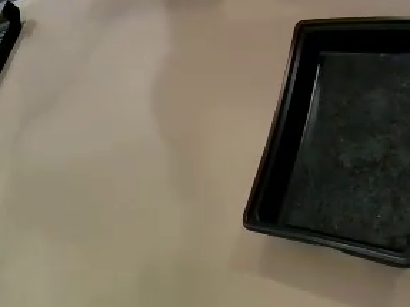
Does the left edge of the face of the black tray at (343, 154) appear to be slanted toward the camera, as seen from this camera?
no
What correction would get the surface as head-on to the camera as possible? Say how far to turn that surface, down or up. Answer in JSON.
{"turn": "down", "degrees": 33}
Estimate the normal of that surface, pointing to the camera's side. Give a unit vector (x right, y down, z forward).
(-0.56, -0.49, -0.67)
